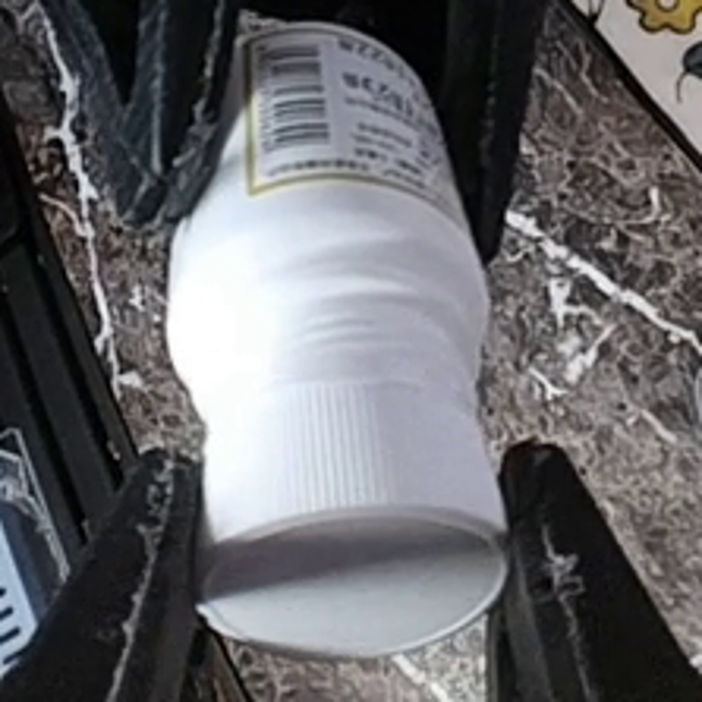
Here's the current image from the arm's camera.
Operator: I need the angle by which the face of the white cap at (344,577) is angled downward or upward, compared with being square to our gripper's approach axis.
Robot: 1 degree down
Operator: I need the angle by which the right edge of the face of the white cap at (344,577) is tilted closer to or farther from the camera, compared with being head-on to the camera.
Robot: 7 degrees farther
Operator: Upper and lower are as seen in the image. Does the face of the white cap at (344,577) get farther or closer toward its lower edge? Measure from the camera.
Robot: farther
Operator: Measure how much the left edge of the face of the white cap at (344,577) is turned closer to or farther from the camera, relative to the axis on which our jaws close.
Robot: 4 degrees closer
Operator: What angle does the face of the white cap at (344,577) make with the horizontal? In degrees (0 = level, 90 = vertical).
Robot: 65 degrees
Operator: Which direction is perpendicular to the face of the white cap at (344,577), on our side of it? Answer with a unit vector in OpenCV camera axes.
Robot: [0.07, 0.74, -0.66]
